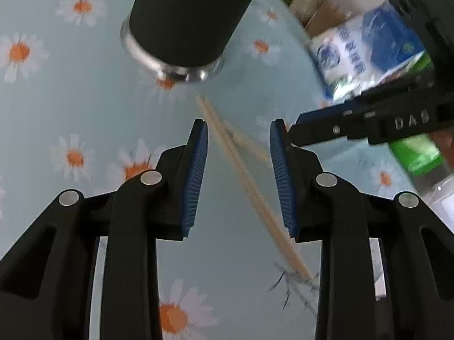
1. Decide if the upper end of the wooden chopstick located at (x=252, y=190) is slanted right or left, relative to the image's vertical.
Left.
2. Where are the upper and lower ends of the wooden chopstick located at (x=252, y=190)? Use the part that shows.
(x=201, y=94) and (x=307, y=281)
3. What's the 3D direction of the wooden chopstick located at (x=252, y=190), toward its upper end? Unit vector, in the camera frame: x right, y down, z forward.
(-0.45, -0.88, 0.19)
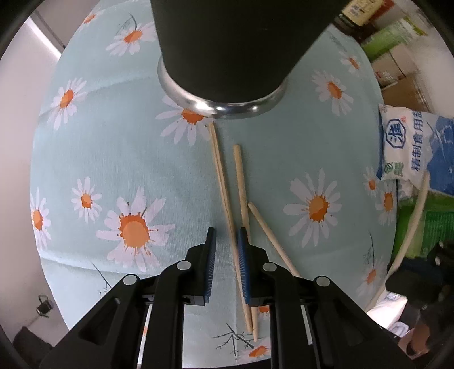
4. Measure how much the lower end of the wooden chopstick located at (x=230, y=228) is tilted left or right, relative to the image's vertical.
11 degrees right.
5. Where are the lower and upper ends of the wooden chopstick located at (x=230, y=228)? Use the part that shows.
(x=250, y=332) and (x=211, y=122)
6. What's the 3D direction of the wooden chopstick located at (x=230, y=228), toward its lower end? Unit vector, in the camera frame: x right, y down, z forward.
(0.18, 0.98, 0.00)
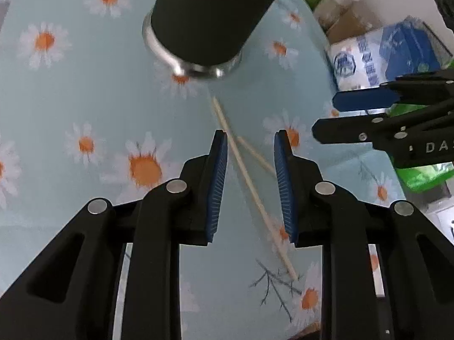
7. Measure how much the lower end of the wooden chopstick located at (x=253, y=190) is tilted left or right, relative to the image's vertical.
24 degrees right.
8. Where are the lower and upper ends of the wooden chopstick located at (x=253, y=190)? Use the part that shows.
(x=296, y=280) and (x=213, y=96)
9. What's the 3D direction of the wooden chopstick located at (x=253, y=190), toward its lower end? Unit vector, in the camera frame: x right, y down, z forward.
(0.37, 0.92, -0.11)
